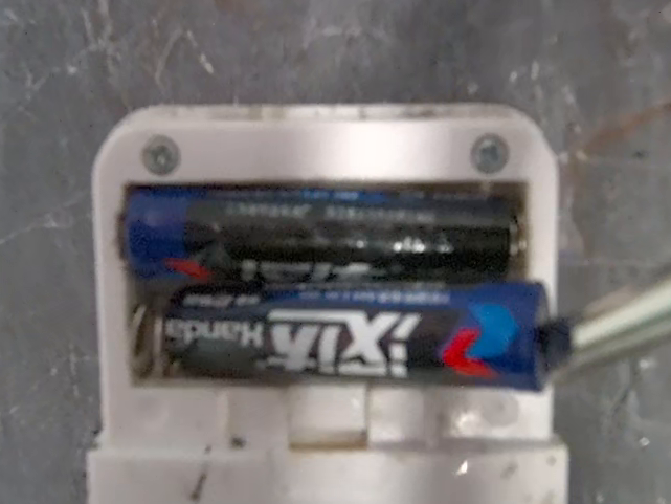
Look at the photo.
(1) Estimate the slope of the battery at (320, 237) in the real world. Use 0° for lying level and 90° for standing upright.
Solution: 20°
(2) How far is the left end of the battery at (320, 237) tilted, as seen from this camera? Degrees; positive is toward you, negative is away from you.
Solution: 0
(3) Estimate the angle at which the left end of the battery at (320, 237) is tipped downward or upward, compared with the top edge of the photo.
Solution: upward by 2°
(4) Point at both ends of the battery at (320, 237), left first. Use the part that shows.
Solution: (121, 231) and (519, 243)
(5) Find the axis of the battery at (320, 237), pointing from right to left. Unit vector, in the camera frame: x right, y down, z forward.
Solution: (-1.00, -0.03, -0.02)
